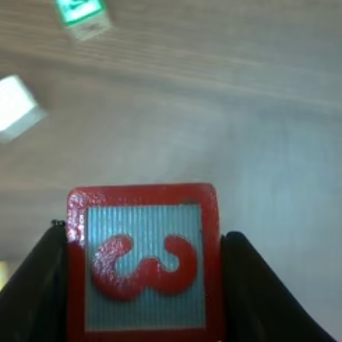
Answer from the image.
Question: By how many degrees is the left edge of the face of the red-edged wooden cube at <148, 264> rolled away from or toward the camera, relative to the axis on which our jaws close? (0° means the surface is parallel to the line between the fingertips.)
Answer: 0 deg

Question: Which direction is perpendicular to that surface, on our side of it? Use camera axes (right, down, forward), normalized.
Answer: [0.01, -0.19, -0.98]

